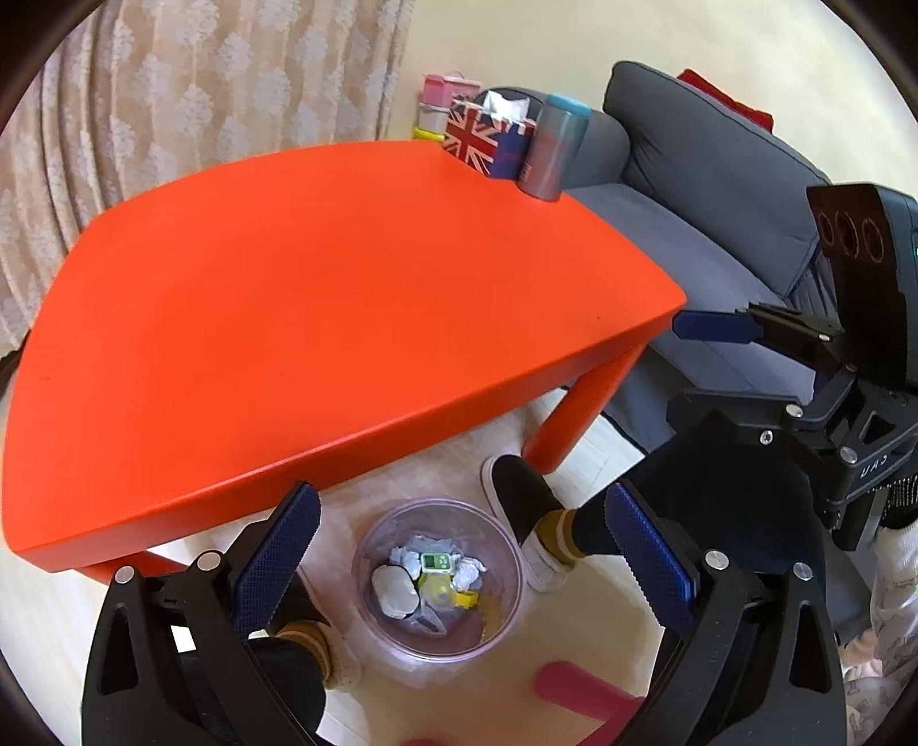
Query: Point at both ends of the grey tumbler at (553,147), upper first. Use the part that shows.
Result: (572,99) and (534,196)
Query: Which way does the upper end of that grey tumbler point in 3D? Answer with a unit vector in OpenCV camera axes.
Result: (0.23, -0.62, -0.75)
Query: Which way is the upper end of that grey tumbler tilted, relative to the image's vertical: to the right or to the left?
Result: Right.
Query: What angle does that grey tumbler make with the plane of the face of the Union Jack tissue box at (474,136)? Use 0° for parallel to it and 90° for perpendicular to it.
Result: 2°.
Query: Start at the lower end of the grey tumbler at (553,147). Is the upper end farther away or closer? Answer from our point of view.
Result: Closer.
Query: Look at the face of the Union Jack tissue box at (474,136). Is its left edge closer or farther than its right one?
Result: Farther.
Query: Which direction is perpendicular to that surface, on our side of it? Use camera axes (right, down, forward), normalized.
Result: (-0.86, 0.26, -0.43)
